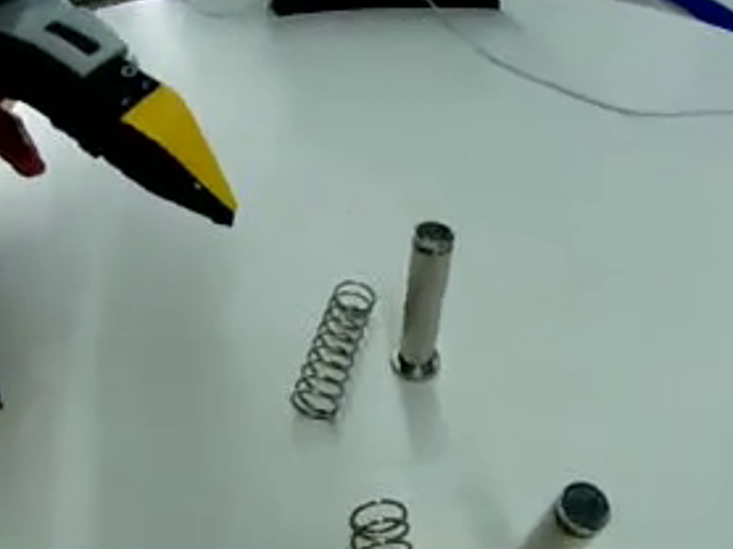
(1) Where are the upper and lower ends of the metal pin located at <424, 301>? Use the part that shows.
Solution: <435, 222> and <414, 380>
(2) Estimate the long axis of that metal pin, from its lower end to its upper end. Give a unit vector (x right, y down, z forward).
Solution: [0.01, -0.73, -0.69]
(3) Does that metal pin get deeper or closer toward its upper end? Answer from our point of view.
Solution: closer
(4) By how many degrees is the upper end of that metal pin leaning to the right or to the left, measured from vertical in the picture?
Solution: right by 8 degrees
